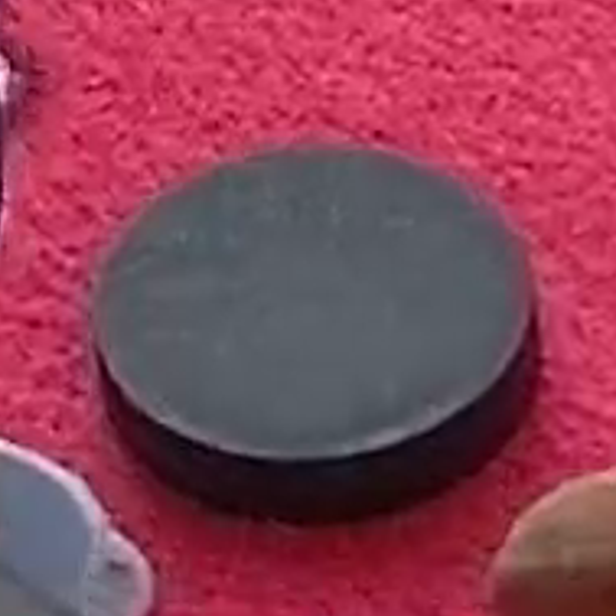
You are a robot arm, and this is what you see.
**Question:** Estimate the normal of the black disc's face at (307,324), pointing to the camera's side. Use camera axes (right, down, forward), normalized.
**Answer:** [-0.12, -0.70, -0.71]

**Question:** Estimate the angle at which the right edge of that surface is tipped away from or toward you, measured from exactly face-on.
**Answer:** Toward by 9 deg

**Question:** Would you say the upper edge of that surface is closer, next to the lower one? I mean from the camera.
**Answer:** No

